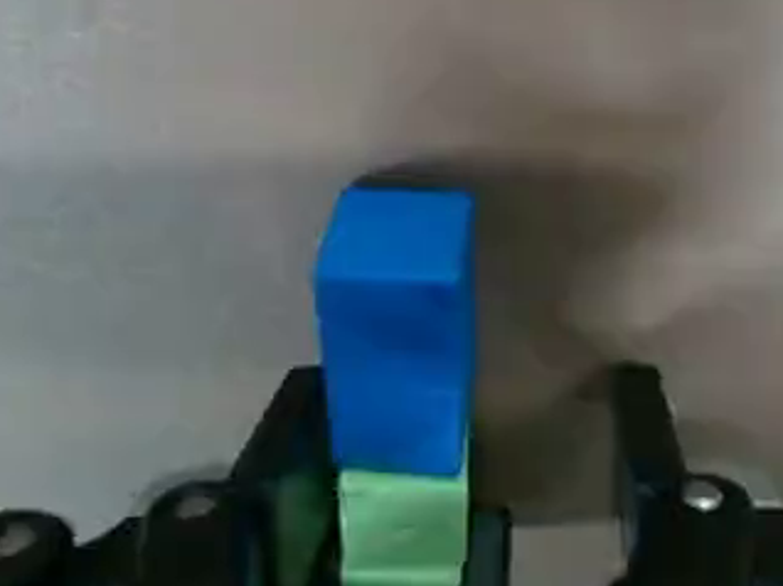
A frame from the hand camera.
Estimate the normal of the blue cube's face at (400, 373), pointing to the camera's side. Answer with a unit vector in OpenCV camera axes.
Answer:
(-0.10, 0.63, -0.77)
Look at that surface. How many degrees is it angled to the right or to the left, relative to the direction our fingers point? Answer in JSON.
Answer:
{"direction": "right", "degrees": 1}
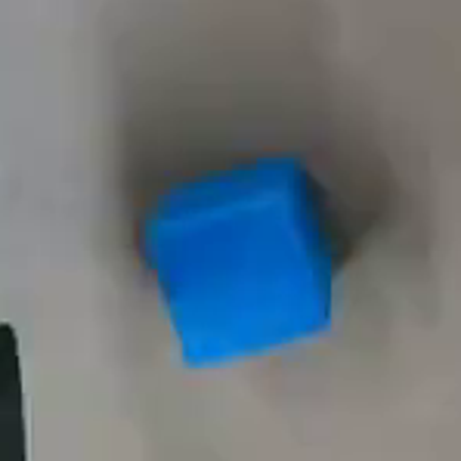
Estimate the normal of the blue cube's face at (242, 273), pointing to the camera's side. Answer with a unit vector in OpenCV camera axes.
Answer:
(-0.11, 0.35, -0.93)
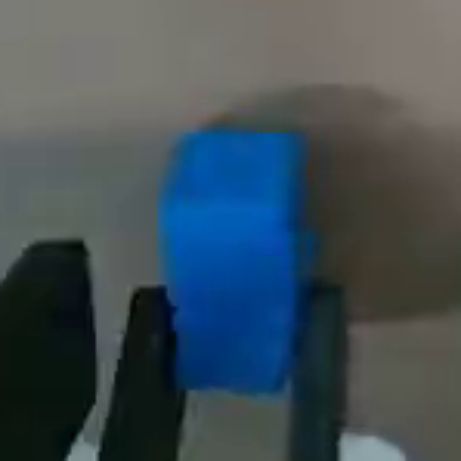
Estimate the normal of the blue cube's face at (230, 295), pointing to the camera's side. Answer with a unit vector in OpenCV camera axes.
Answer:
(-0.09, 0.52, -0.85)
